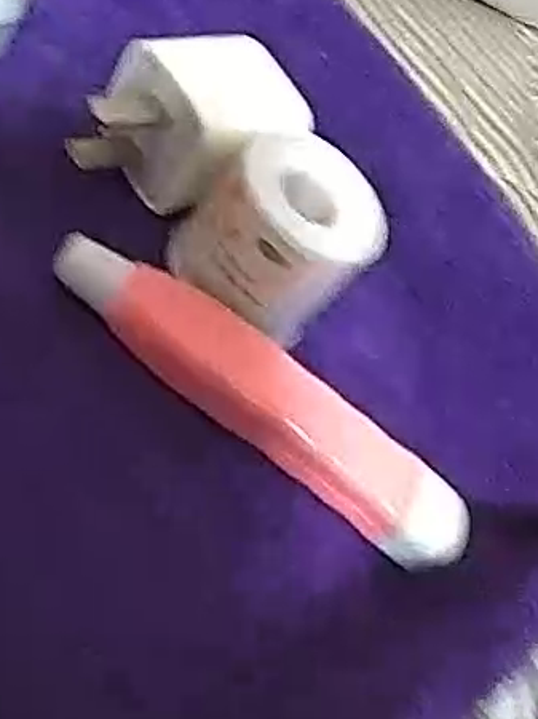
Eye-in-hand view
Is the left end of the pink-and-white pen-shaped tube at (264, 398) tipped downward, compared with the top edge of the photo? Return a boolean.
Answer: false
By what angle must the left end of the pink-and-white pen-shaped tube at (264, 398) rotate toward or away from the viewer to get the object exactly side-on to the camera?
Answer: turn it 13 degrees away from the viewer
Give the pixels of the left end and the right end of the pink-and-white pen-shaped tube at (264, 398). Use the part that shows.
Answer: (59, 250) and (458, 558)
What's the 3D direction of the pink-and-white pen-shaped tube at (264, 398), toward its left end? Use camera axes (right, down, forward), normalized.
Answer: x=-0.80, y=-0.57, z=-0.19
